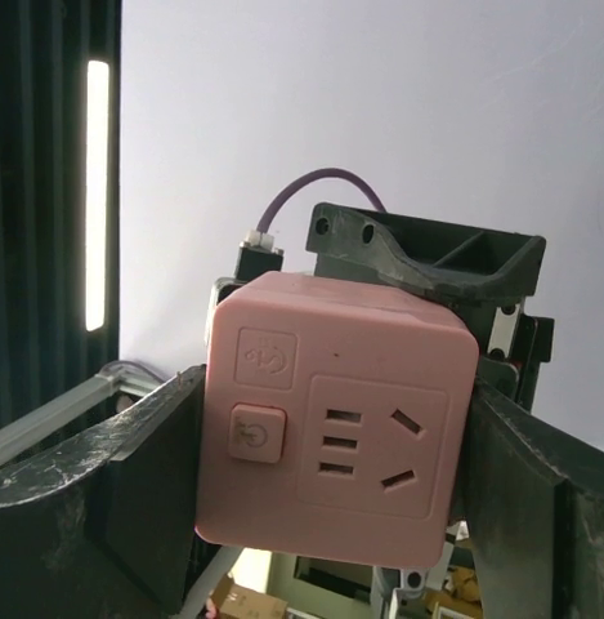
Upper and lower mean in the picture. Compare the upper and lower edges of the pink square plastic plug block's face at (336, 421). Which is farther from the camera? lower
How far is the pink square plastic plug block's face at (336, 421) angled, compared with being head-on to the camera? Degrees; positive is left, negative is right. 4
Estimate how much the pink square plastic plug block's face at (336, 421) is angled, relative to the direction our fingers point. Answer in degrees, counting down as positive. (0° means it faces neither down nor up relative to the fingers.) -42
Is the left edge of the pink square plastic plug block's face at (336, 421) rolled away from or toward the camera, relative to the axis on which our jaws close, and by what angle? 3° away
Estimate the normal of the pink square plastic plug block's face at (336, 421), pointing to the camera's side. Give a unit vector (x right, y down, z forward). x=-0.12, y=0.12, z=-0.98
